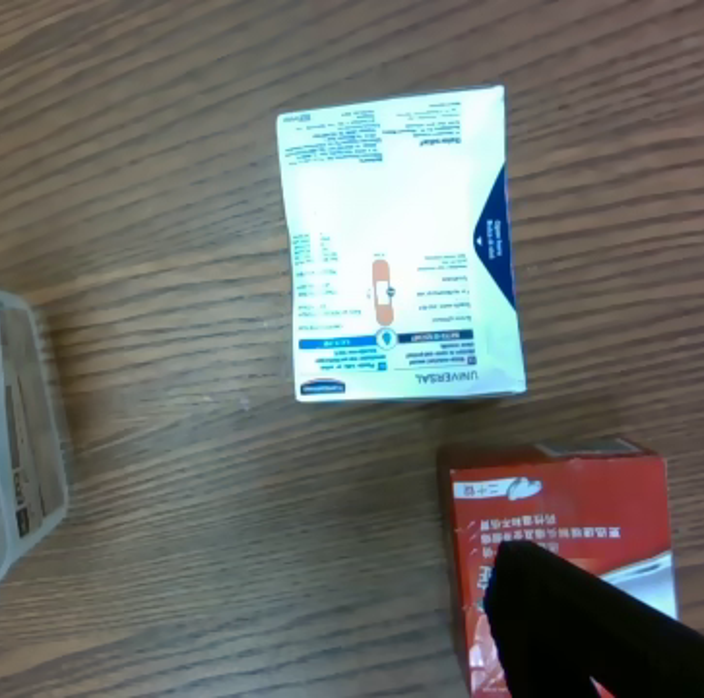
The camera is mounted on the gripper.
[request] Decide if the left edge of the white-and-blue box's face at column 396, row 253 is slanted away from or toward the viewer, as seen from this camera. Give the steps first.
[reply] Normal (right, down, forward): [0.13, -0.01, -0.99]
Result: toward
